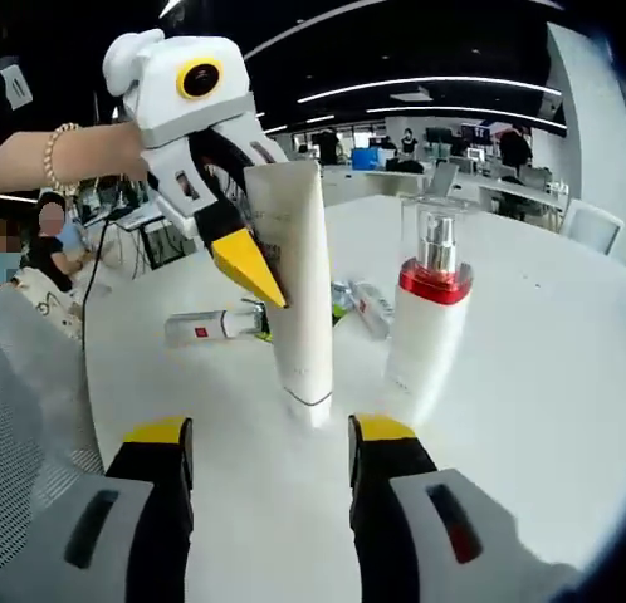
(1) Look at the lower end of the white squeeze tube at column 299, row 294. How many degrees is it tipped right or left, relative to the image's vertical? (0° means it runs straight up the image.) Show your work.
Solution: Ends: lower column 310, row 427; upper column 283, row 162
Result: 6° right
